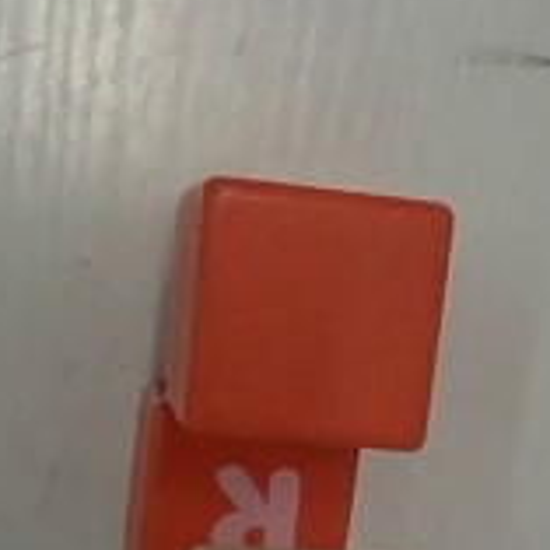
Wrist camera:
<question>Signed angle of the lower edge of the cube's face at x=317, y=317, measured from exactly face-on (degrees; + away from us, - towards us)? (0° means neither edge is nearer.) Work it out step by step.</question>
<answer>Normal (right, down, forward): x=0.15, y=-0.01, z=-0.99
Result: 1</answer>
